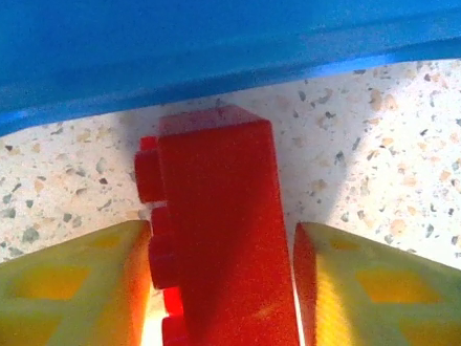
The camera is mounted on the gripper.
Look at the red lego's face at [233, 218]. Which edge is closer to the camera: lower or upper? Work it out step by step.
Normal (right, down, forward): x=0.08, y=0.29, z=-0.96
Result: upper
